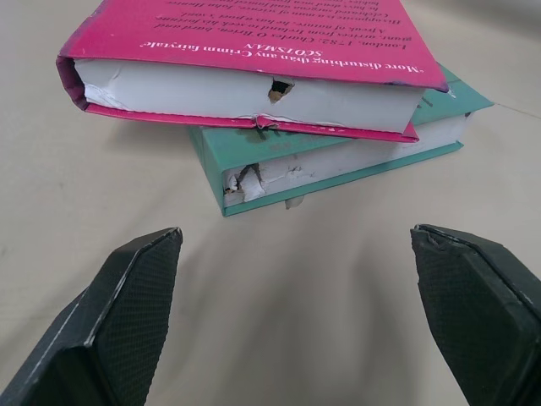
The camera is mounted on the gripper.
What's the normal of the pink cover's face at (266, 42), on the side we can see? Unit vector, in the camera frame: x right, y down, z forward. (0.09, -0.65, -0.75)
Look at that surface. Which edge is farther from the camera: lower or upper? Upper.
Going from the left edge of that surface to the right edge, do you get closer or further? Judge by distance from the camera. Further.
